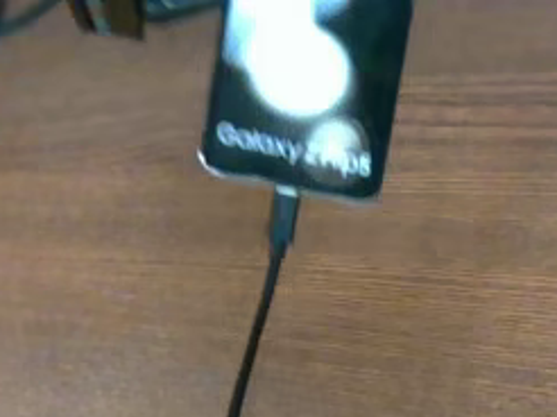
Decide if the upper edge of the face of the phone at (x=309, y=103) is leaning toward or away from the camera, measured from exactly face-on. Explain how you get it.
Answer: Normal (right, down, forward): x=-0.07, y=-0.08, z=-0.99
Result: away
